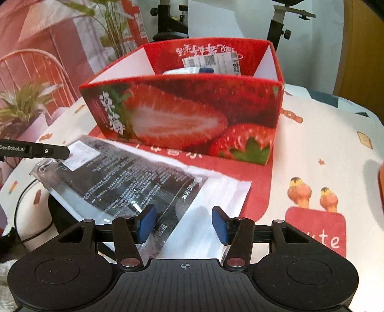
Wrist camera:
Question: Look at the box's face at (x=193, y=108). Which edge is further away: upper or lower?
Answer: the lower edge

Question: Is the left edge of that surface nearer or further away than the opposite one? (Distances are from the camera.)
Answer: further away

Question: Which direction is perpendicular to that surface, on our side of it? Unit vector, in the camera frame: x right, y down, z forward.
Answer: (-0.33, 0.73, -0.60)

